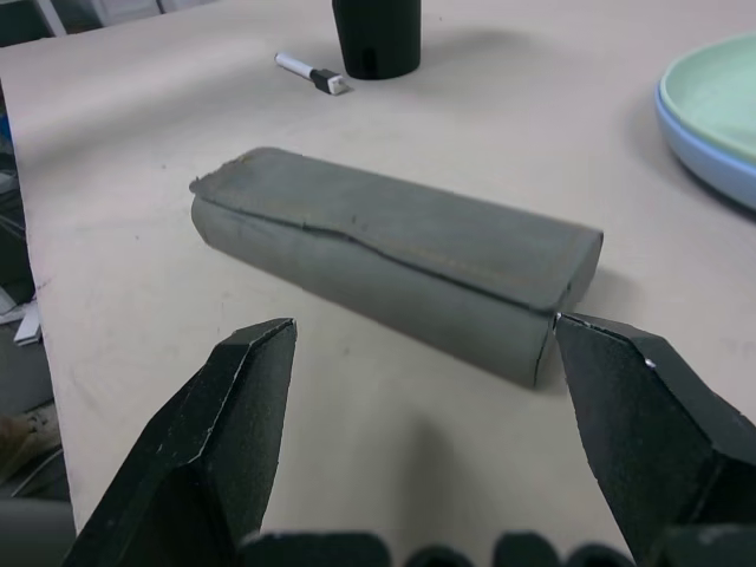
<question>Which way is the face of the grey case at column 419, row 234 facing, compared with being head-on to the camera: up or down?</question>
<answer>up</answer>
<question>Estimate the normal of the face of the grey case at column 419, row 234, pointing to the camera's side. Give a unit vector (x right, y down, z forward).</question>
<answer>x=-0.09, y=-0.77, z=-0.64</answer>
